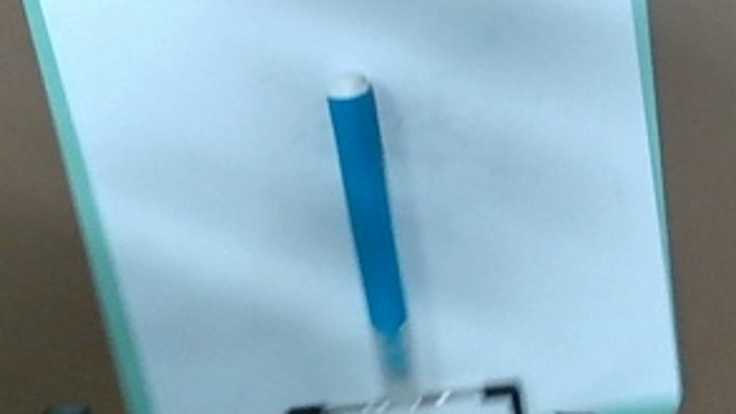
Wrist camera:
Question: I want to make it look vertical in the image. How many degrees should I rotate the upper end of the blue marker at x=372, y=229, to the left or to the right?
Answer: Turn it 10 degrees to the right

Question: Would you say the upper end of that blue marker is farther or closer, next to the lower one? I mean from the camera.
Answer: Closer

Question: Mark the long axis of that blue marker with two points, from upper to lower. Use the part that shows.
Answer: x=346, y=75 and x=400, y=388

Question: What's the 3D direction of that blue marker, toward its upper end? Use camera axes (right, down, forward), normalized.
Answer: (-0.16, -0.90, -0.40)

